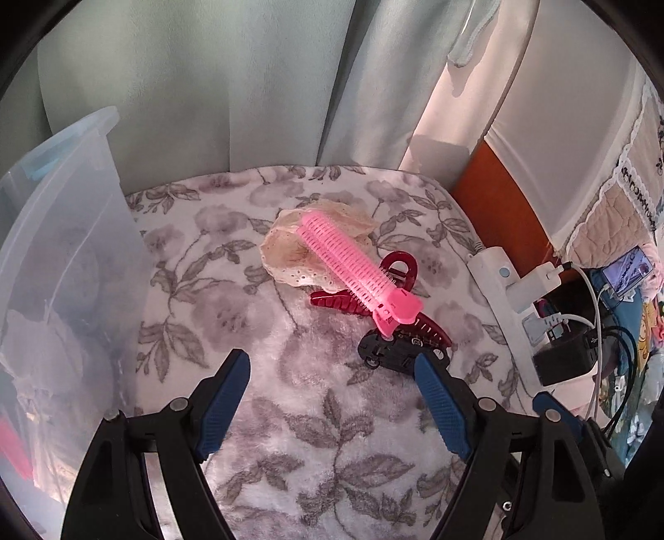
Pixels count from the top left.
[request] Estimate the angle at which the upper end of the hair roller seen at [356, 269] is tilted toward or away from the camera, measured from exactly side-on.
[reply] away by 5°
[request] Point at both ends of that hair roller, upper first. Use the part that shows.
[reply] [302, 213] and [408, 326]
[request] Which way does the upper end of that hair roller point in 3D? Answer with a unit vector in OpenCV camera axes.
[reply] [-0.68, -0.72, 0.15]
